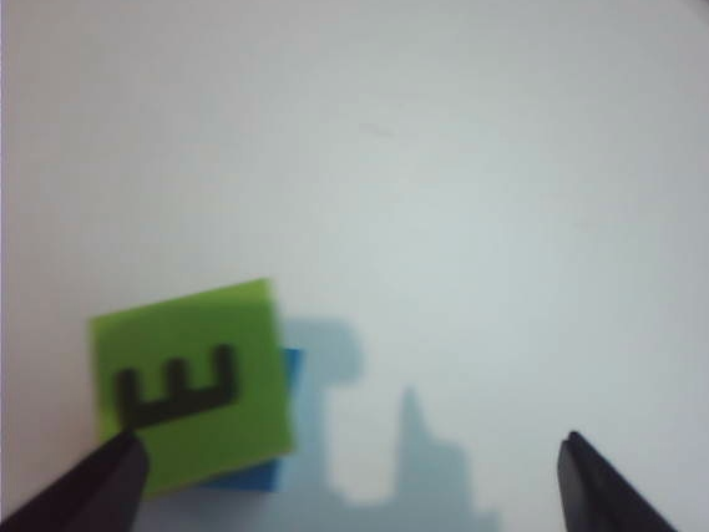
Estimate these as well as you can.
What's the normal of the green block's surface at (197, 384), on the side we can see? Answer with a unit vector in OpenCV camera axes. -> (0.09, -0.32, -0.94)
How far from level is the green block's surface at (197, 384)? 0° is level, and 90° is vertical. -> 1 degree
